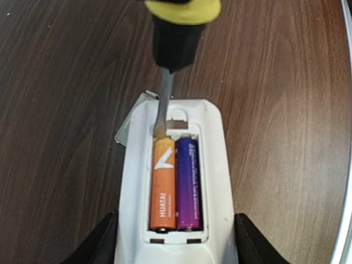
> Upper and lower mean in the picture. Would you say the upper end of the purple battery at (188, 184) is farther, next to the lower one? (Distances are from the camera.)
Yes
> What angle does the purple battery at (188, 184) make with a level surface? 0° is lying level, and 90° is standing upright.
21°
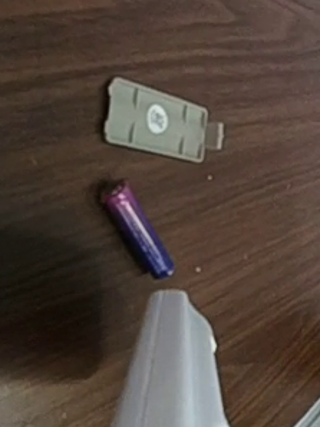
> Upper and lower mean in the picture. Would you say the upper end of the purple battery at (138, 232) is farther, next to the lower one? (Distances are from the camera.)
No
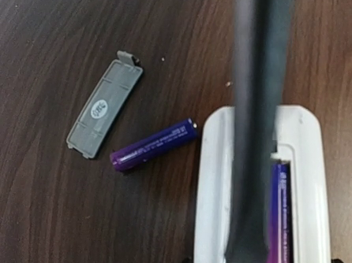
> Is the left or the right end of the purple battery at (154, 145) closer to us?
Right
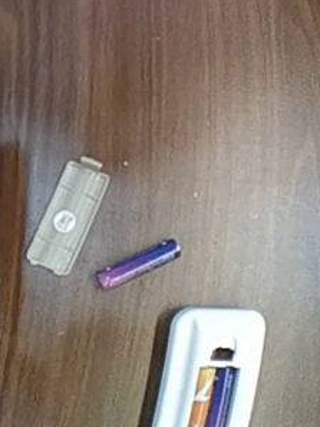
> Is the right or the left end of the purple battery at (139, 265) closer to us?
Left
